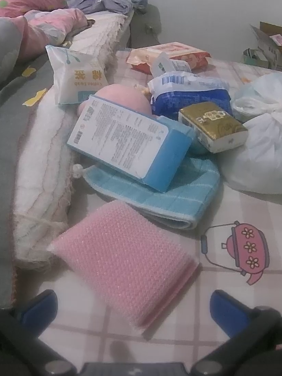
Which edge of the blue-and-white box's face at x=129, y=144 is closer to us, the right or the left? right
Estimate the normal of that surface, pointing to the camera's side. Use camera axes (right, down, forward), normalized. x=-0.26, y=-0.03, z=-0.97
